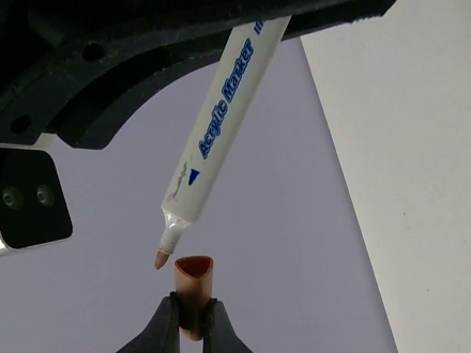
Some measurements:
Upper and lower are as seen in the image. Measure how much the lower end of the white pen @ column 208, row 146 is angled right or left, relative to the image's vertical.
Left by 22 deg.

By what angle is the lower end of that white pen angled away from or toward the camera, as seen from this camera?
Away by 8 deg.

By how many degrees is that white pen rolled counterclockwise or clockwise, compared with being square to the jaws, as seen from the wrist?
Clockwise by 25 deg.

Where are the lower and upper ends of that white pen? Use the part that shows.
column 158, row 269 and column 265, row 5

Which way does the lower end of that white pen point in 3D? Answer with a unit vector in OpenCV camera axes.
(-0.40, 0.90, 0.16)

